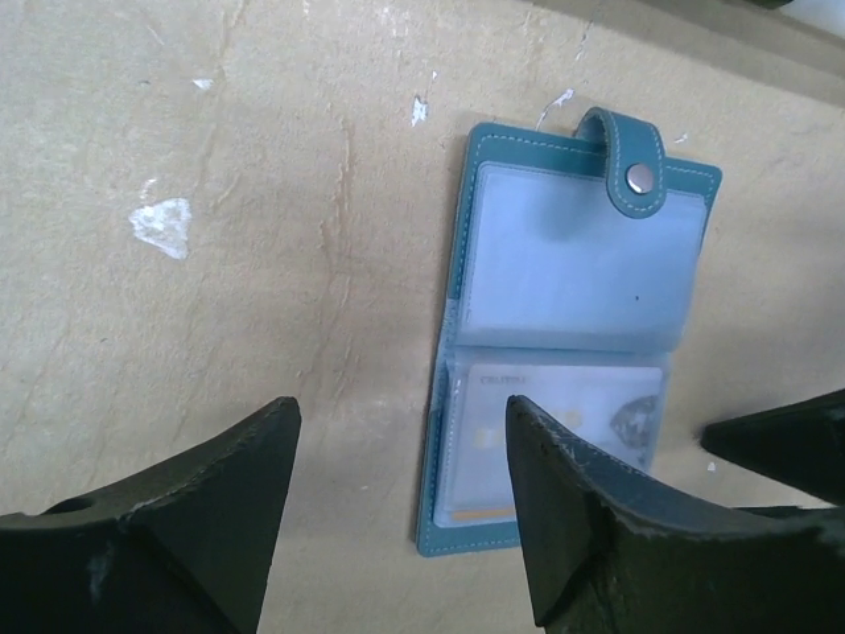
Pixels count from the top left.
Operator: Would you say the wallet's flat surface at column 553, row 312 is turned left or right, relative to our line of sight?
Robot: right
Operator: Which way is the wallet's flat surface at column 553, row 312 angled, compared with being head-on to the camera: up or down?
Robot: down
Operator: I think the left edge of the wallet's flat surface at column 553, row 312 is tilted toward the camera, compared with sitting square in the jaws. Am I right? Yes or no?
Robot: yes
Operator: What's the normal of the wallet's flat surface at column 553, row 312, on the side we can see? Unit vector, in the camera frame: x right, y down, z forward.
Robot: x=0.30, y=0.23, z=-0.93
